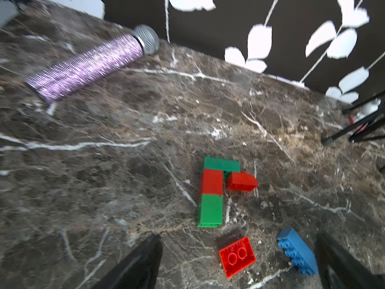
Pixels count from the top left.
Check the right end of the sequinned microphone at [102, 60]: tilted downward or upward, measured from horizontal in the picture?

Upward.

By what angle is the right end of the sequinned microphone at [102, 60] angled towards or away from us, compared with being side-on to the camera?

25 deg away from us.

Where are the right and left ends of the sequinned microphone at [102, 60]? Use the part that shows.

[156, 33] and [35, 93]

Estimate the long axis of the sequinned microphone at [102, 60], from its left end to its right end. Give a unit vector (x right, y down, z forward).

x=0.58, y=-0.68, z=0.45

